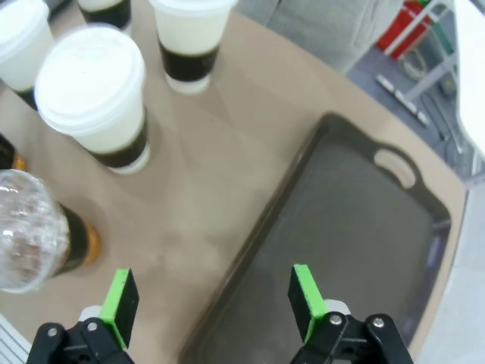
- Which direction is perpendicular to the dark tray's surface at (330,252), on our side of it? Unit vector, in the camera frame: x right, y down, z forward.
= (0.20, -0.24, -0.95)
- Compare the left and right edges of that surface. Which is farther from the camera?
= the right edge
